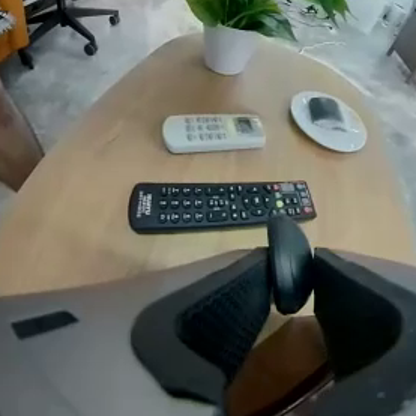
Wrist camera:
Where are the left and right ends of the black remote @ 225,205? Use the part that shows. 129,211 and 313,195
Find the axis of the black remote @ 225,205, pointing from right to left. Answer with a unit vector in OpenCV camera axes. [-0.99, 0.08, -0.10]
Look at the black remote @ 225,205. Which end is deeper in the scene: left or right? right
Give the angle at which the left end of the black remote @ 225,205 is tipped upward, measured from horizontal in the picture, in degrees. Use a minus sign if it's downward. -5
